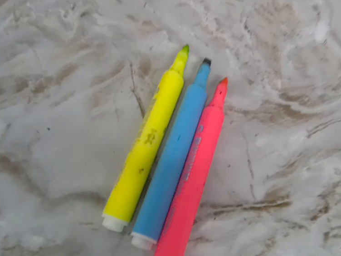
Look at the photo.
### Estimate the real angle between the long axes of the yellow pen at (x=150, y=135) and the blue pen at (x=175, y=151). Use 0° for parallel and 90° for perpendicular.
1 deg

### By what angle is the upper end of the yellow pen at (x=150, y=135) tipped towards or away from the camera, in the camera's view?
22 deg away

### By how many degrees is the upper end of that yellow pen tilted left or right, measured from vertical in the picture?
22 deg right

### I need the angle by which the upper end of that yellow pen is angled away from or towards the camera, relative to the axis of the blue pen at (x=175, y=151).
0 deg

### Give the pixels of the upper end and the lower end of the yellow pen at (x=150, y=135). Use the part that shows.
(x=187, y=45) and (x=111, y=230)

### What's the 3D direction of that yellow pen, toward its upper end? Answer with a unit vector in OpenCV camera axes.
x=0.35, y=-0.85, z=0.39

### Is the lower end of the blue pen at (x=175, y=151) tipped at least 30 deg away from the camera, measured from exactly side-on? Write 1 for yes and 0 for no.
0

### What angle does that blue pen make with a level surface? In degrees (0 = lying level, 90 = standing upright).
1 deg

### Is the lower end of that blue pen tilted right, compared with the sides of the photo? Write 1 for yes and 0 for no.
0

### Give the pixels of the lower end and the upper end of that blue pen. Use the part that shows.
(x=140, y=248) and (x=208, y=59)

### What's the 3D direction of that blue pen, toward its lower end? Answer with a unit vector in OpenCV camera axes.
x=-0.34, y=0.86, z=-0.39

